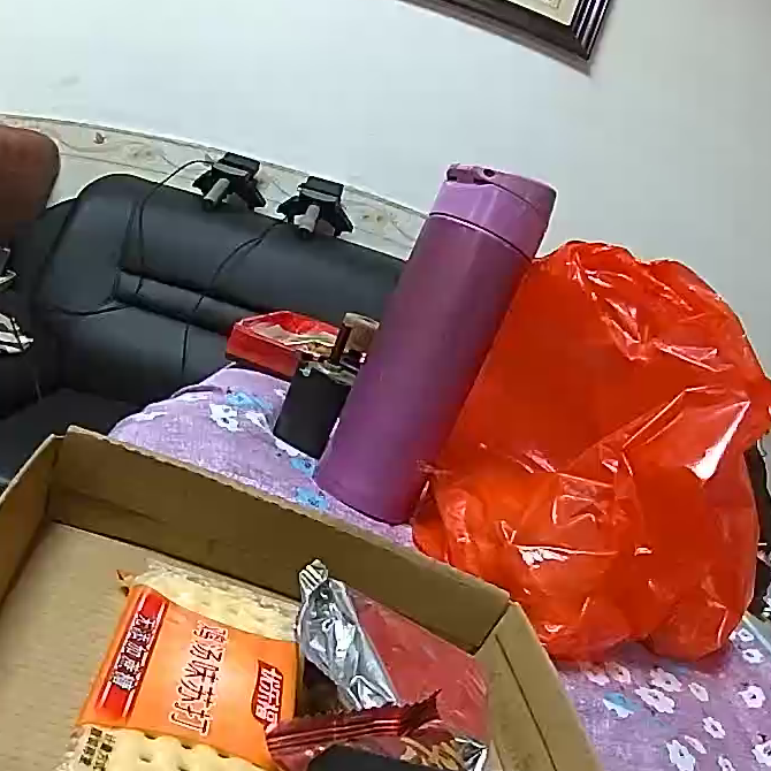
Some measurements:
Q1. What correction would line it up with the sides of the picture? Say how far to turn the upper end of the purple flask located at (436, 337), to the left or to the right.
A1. turn it left by 24 degrees

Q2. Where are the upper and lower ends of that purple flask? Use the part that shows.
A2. (510, 167) and (358, 510)

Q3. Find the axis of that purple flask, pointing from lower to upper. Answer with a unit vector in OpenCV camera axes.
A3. (0.41, -0.91, -0.02)

